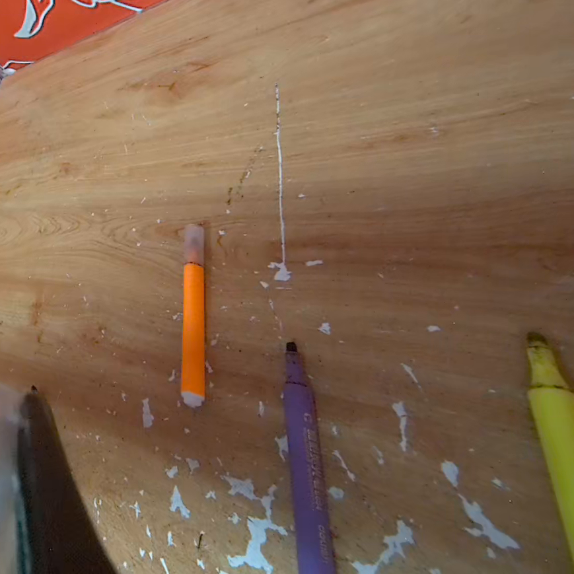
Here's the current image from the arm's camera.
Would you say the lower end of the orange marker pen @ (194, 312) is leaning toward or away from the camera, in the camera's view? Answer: Toward
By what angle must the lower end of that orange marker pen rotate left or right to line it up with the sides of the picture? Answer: 0 deg
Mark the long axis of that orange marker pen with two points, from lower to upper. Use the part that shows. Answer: (194, 407) and (193, 224)
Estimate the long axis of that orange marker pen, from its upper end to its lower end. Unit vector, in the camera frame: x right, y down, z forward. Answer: [0.04, 0.91, -0.42]
